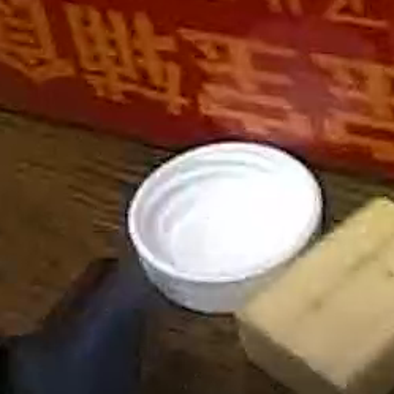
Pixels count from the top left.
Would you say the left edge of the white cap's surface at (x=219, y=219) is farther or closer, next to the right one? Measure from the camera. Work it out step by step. Normal (right, down, forward): x=-0.22, y=-0.64, z=-0.73
Result: farther
